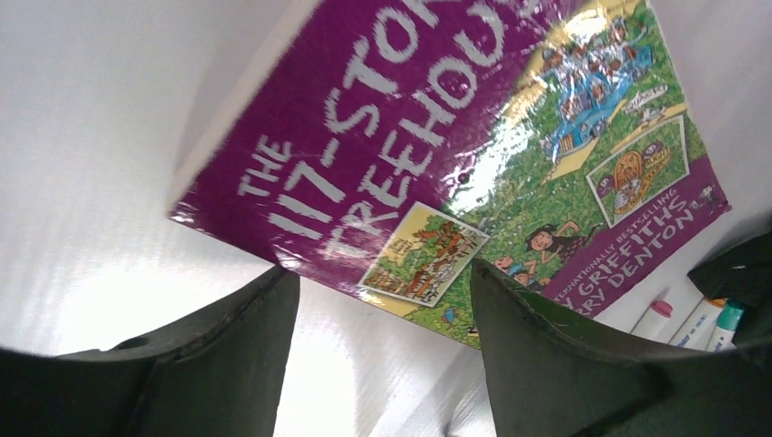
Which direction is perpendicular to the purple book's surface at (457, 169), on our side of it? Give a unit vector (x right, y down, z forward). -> x=0.29, y=0.48, z=-0.83
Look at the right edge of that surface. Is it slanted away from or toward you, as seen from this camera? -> Away from me
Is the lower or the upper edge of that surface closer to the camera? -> The upper edge
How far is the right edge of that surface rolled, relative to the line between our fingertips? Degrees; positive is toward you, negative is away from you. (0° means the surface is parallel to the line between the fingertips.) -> -17
